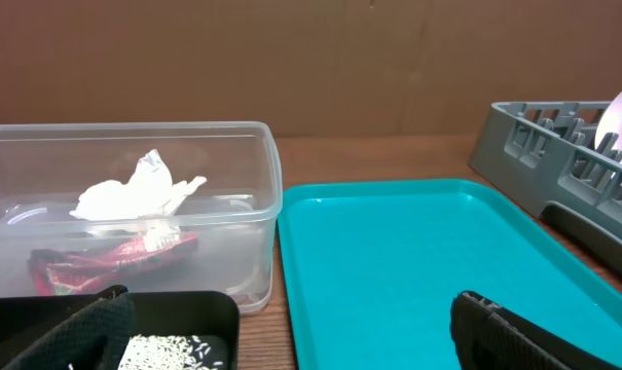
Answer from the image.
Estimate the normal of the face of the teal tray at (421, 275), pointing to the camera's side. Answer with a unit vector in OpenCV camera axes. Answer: x=0.06, y=-0.85, z=-0.52
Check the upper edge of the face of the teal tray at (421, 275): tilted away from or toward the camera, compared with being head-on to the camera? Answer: away
